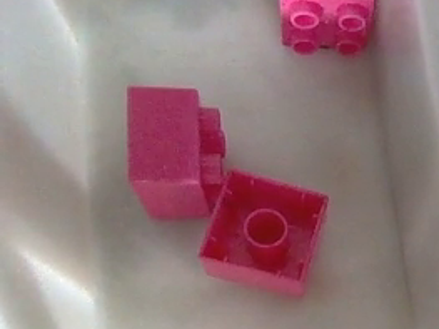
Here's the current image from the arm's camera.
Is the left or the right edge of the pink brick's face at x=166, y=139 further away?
the left edge

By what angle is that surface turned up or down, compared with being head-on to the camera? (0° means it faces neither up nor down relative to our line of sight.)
24° up

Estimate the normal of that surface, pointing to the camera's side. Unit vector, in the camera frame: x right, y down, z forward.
[-0.09, -0.38, -0.92]

